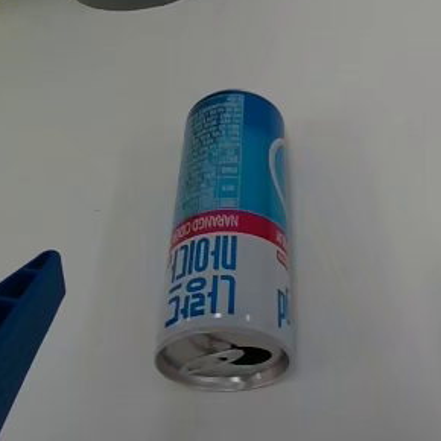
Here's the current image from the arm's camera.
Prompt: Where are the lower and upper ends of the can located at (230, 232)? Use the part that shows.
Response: (224, 390) and (235, 90)

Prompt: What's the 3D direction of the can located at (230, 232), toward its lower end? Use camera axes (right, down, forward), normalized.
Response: (-0.03, 0.83, -0.55)

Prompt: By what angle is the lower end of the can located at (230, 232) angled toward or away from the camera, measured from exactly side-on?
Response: Toward by 34 degrees.

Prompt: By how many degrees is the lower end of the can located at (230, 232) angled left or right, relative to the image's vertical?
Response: Left by 2 degrees.

